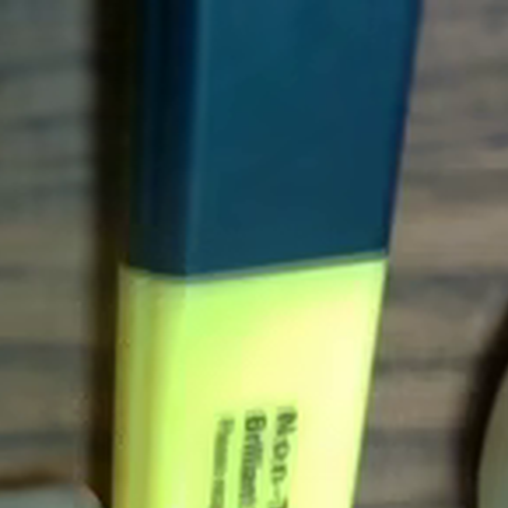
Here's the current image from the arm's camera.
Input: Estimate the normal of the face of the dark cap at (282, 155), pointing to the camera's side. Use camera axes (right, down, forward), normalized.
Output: [0.42, 0.20, -0.89]
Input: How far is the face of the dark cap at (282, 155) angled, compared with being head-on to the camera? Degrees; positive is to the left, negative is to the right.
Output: -26
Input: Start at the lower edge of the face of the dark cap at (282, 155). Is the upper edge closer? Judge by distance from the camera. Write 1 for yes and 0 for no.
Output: 1
